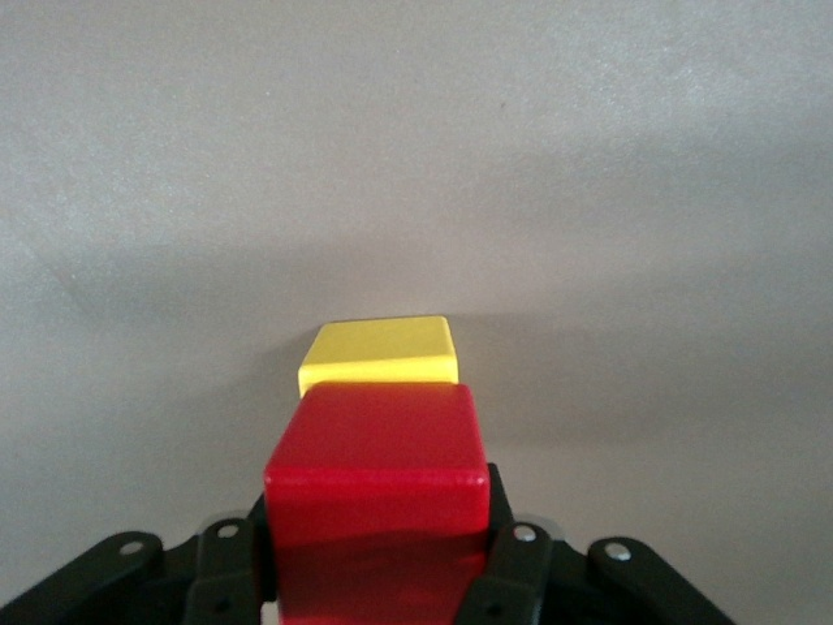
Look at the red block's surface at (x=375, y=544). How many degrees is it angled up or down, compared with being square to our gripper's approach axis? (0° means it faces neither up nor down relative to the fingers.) down by 12 deg
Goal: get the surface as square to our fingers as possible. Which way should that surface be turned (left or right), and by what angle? 0 deg
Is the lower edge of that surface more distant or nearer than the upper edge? more distant
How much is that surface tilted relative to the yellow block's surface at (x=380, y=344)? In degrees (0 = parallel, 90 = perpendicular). 88 deg
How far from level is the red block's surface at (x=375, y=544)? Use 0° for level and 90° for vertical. 3 deg
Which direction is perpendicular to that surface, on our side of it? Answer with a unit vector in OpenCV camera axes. [0.00, 0.29, -0.96]
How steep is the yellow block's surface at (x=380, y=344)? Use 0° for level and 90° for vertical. 89 deg
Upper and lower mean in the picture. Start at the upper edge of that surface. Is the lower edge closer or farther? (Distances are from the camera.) closer
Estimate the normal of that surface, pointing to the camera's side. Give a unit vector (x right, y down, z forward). [-0.07, -0.96, -0.26]
